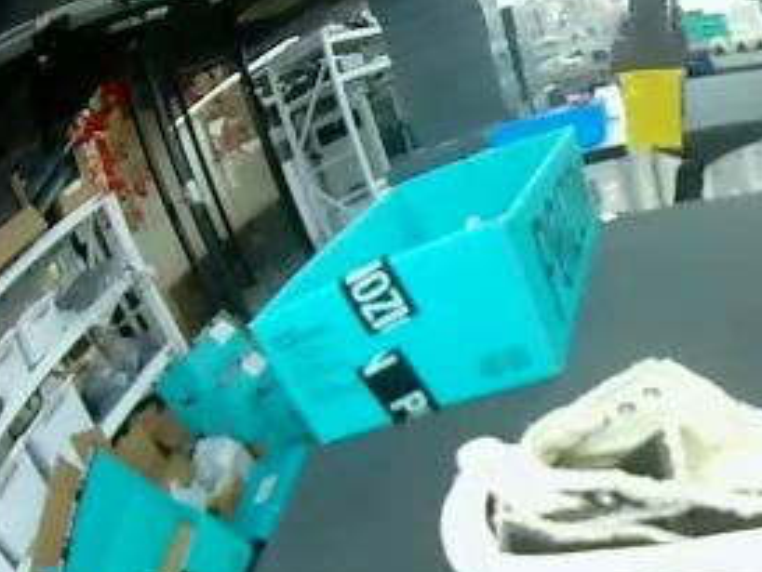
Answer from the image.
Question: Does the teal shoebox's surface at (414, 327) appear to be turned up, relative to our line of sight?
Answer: Nope.

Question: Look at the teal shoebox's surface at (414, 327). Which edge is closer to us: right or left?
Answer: Right.

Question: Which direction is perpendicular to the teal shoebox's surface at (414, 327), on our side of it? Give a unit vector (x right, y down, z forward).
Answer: (-0.34, 0.44, -0.83)

